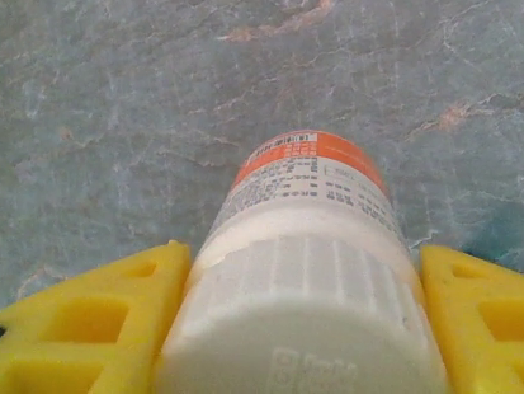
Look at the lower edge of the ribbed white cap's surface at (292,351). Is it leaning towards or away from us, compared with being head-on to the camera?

away

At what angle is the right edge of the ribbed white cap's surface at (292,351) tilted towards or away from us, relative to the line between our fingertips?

towards by 3°

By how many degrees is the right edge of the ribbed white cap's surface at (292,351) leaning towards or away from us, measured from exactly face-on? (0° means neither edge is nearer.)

towards by 5°

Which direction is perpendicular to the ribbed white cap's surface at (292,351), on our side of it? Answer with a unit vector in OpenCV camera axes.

[-0.14, 0.30, -0.94]

